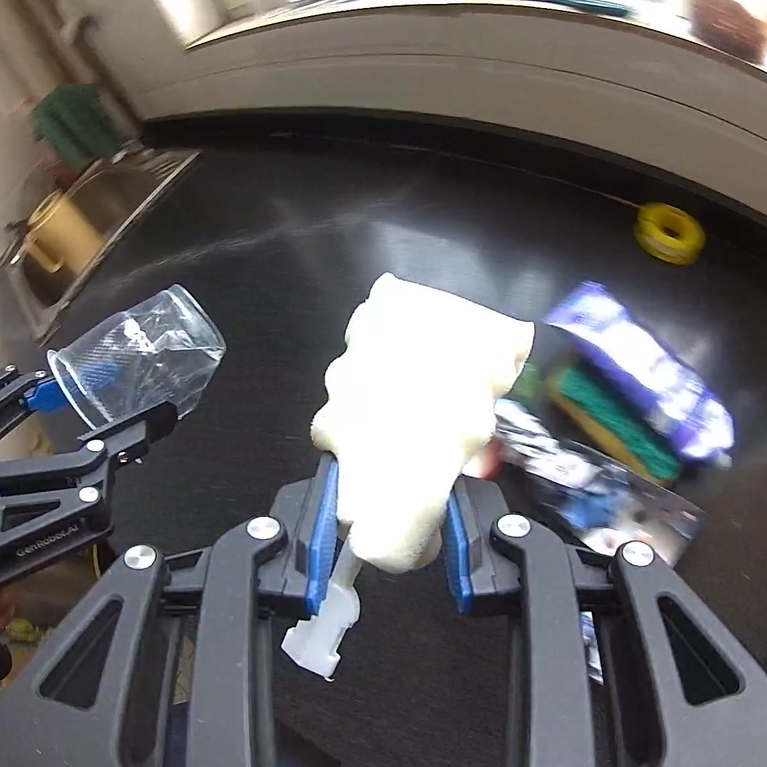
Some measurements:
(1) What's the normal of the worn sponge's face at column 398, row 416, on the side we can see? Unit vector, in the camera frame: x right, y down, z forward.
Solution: (-0.27, -0.46, -0.85)
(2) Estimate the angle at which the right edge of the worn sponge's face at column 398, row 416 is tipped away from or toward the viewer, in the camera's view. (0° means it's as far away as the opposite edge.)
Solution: Toward the viewer by 15 deg.
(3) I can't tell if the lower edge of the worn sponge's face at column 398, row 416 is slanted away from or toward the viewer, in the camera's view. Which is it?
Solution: Toward the viewer.
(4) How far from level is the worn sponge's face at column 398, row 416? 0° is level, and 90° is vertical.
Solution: 4 deg.
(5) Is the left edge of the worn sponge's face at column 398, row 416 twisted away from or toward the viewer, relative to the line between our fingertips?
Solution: Away from the viewer.
